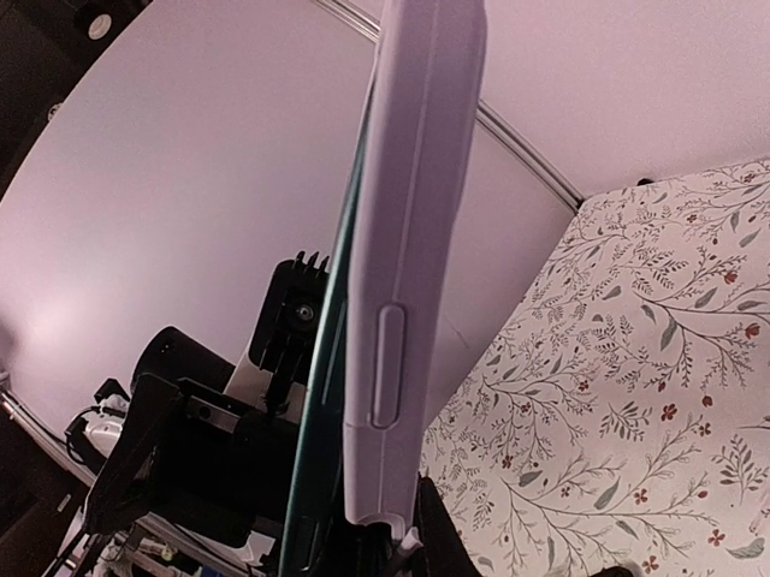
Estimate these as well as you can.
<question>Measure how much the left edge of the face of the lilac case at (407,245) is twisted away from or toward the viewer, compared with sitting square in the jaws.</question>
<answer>5 degrees toward.</answer>
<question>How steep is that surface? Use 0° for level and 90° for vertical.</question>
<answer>84 degrees.</answer>
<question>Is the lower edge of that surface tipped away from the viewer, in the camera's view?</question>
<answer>Yes.</answer>
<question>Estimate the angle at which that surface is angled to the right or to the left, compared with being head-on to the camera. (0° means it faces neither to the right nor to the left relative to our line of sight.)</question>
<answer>8 degrees right.</answer>
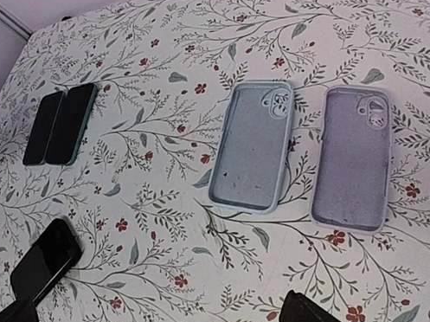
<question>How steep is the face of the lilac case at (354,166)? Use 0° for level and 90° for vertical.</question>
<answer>0 degrees.</answer>
